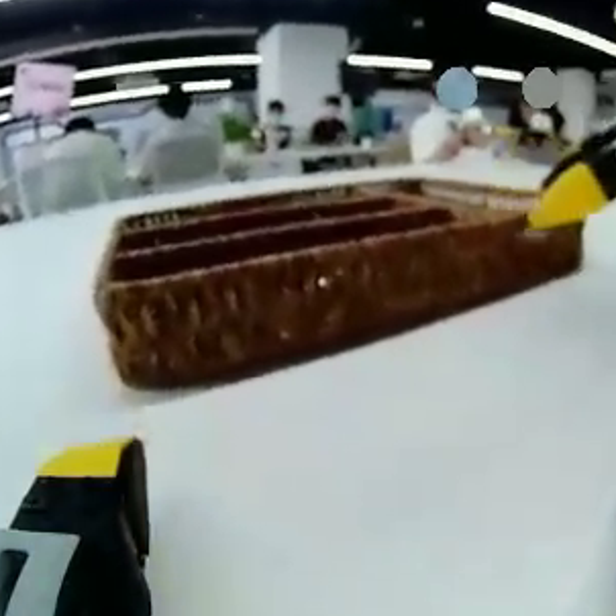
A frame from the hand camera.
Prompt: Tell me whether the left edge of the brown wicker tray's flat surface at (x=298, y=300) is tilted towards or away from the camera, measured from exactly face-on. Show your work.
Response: Normal (right, down, forward): (0.37, 0.29, -0.88)
Result: towards

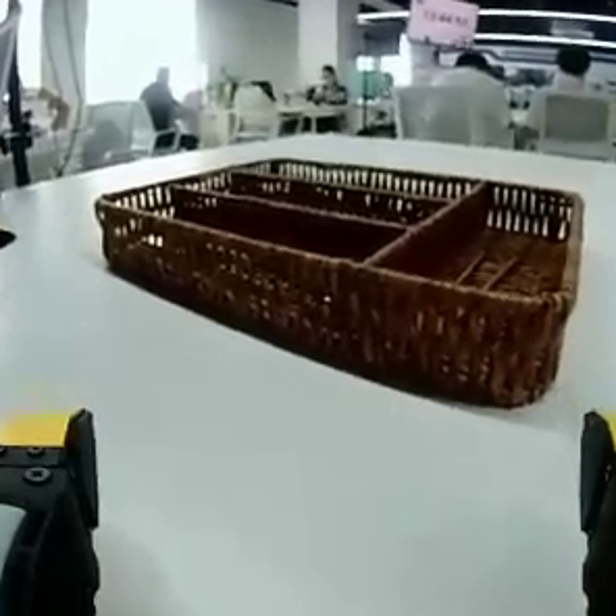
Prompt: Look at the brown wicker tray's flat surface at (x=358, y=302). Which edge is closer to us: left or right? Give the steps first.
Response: Normal (right, down, forward): (-0.57, 0.36, -0.74)
Result: right

